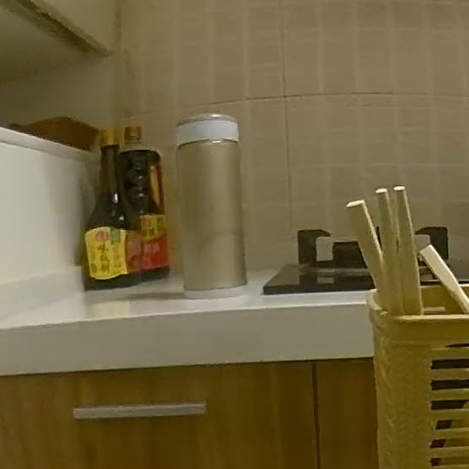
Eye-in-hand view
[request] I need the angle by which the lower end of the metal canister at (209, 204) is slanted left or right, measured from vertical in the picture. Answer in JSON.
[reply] {"direction": "right", "degrees": 1}
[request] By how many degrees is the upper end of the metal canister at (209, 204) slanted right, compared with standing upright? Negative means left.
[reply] 4
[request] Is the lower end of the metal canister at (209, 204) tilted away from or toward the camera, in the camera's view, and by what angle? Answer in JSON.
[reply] {"direction": "toward", "degrees": 4}
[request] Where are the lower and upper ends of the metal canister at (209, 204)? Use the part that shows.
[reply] (211, 295) and (209, 114)
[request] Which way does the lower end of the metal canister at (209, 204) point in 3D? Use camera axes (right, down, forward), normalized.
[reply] [0.02, 1.00, -0.01]
